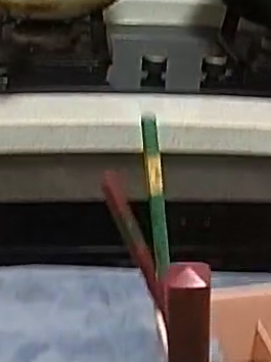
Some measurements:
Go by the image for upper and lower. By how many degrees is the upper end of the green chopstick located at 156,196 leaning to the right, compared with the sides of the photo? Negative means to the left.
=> -6
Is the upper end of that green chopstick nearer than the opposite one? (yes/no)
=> Yes.
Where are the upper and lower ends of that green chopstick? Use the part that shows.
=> 148,114 and 164,278
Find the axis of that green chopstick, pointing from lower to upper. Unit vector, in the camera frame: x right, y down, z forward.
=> [-0.10, -0.98, -0.15]
